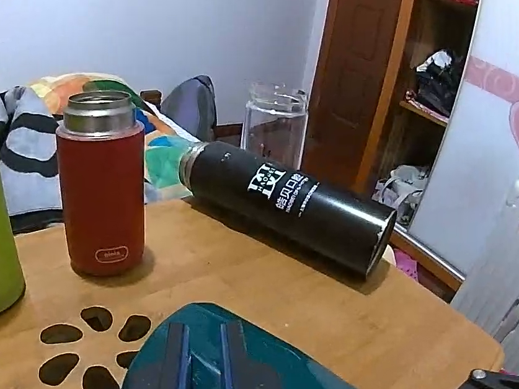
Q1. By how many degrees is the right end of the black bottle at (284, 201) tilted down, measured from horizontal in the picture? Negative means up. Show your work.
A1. Ends: right (384, 250); left (182, 156)
Result: 25

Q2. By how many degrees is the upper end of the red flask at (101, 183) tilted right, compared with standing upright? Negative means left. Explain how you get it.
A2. Ends: upper (95, 91); lower (112, 275)
Axis, lower to upper (right, down, forward): (0.08, -0.92, -0.38)
Up: (0.14, -0.90, -0.41)
Result: -2

